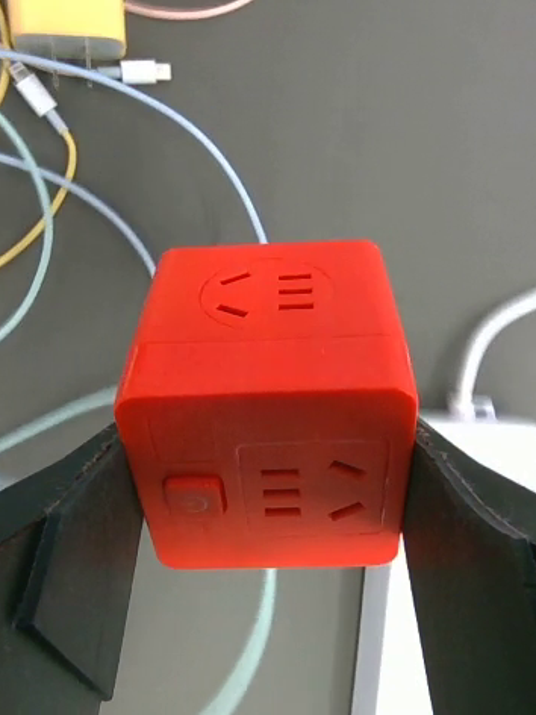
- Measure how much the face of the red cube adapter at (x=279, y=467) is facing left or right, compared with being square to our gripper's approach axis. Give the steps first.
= Normal (right, down, forward): [-0.02, 0.57, -0.82]
Fingers: [0.01, -0.77, 0.64]
Result: 1 degree left
